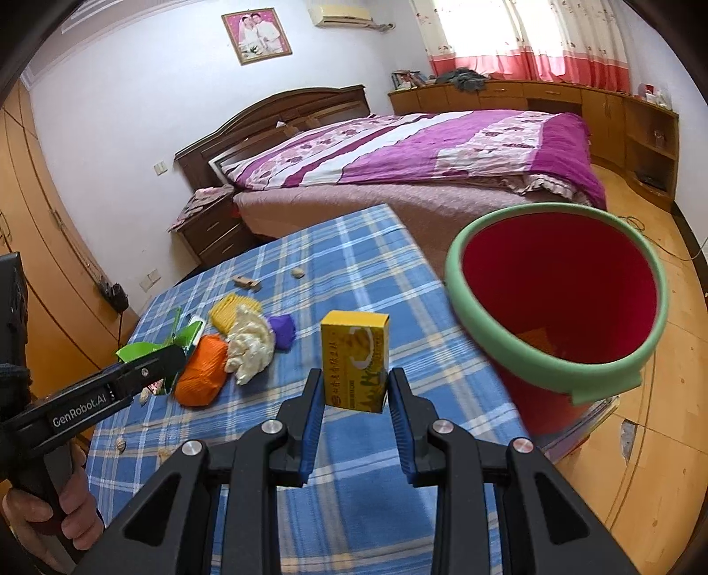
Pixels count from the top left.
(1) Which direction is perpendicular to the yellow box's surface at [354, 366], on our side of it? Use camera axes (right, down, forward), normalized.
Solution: [-0.22, 0.13, -0.97]
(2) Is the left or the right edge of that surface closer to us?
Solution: The right edge
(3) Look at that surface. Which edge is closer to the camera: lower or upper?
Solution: The upper edge
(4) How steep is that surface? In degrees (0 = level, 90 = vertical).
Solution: 58 deg
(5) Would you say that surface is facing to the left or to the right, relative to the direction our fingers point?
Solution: To the left
